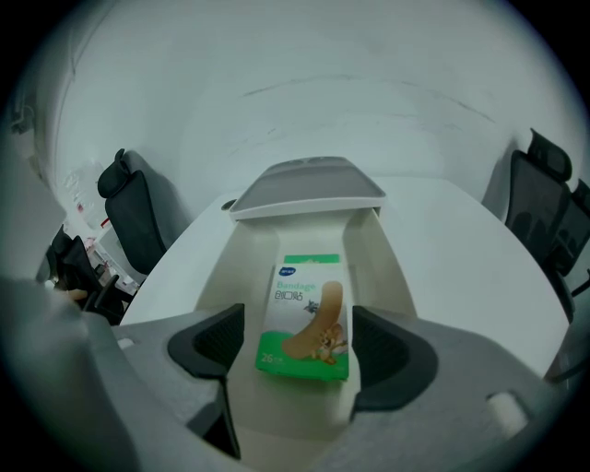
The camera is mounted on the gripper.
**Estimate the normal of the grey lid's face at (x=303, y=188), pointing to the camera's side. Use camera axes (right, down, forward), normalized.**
(-0.16, -0.74, -0.65)

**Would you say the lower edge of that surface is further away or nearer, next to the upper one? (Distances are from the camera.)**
Nearer.

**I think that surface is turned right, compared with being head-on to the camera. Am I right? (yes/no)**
No.

